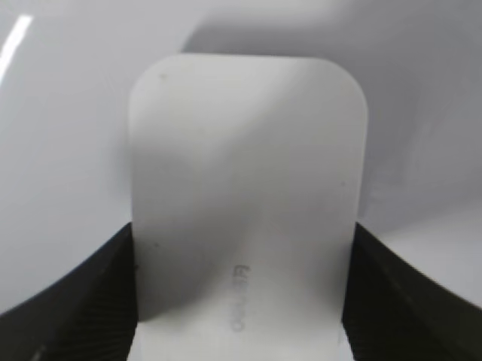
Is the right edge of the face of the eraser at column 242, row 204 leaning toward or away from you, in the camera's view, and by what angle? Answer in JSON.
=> {"direction": "toward", "degrees": 3}
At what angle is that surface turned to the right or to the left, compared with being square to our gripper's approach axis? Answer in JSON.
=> {"direction": "left", "degrees": 5}
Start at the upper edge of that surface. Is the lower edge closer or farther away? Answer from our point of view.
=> farther away
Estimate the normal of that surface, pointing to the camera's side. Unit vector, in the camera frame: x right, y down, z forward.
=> [-0.06, 0.25, -0.97]
